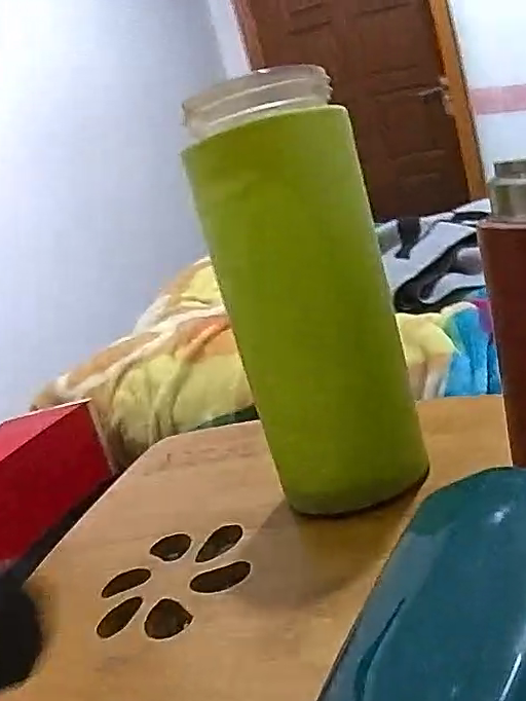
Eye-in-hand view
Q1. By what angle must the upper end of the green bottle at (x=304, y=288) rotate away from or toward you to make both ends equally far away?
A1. Turn it away from me by 9 deg.

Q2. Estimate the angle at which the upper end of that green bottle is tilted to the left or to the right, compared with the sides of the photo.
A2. To the left by 16 deg.

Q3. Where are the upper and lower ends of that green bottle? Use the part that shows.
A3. (x=243, y=74) and (x=371, y=509)

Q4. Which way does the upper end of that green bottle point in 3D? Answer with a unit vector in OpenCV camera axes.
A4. (-0.33, -0.92, -0.21)

